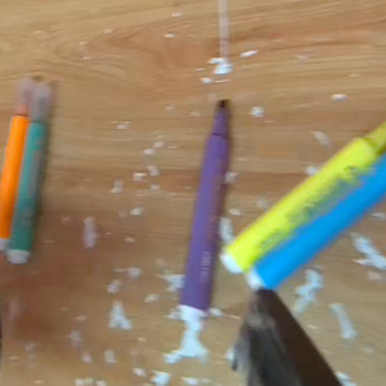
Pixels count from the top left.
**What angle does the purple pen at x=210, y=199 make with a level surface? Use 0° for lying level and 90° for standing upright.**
1 deg

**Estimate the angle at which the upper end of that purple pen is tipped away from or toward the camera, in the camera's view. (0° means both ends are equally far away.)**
16 deg away

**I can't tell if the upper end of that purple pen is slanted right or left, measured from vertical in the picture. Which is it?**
right

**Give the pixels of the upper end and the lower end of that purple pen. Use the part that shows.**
x=225, y=100 and x=193, y=308

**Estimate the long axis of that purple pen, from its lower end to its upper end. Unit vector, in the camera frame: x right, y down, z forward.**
x=0.19, y=-0.94, z=0.28

